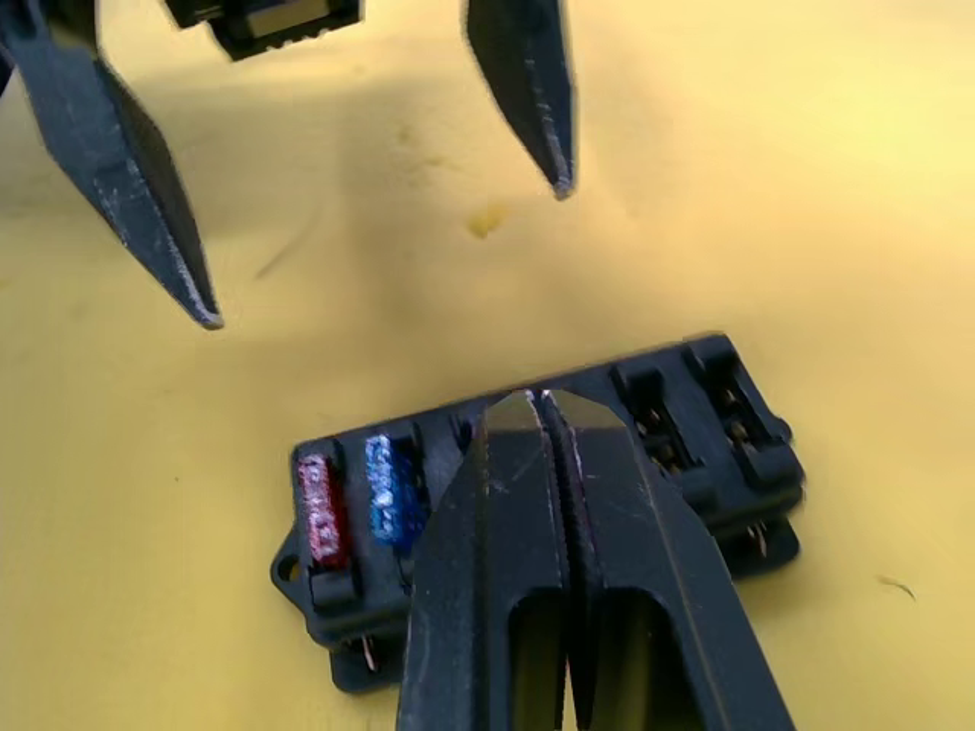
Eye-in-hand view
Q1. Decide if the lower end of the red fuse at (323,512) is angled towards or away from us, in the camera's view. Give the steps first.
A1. Ends: lower (333,571); upper (313,454)
Axis, upper to lower (right, down, forward): [0.31, 0.77, -0.55]
Result: Towards.

